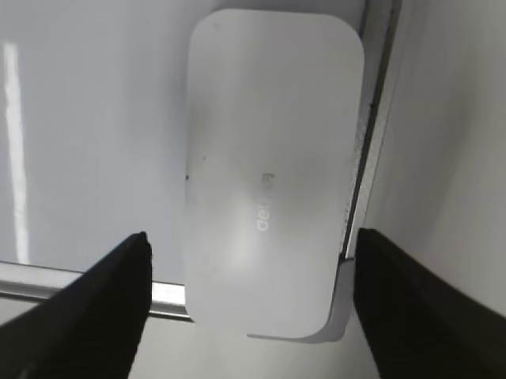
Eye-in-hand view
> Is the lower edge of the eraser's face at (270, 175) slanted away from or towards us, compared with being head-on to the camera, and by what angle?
15° away
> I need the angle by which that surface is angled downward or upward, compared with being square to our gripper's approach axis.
9° up
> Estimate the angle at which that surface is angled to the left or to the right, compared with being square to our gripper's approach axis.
4° left
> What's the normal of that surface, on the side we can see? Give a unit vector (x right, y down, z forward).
[-0.05, 0.30, -0.95]
